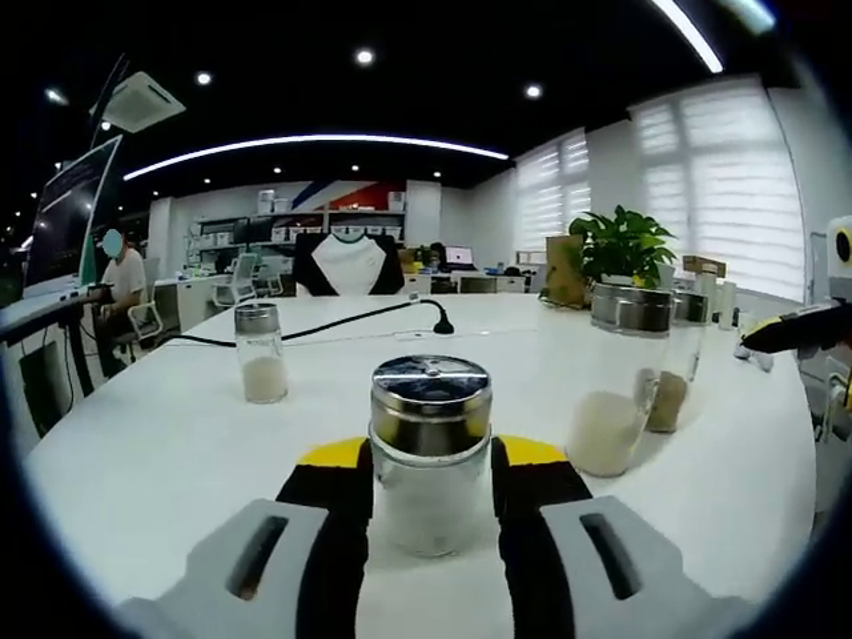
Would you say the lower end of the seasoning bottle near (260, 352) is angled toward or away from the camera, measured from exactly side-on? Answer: Away
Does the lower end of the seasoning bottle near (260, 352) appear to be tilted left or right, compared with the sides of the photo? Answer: Right
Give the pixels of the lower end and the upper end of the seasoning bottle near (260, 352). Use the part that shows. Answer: (269, 402) and (254, 302)
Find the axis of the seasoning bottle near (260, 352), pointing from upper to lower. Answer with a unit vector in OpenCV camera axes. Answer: [0.00, 0.98, 0.18]
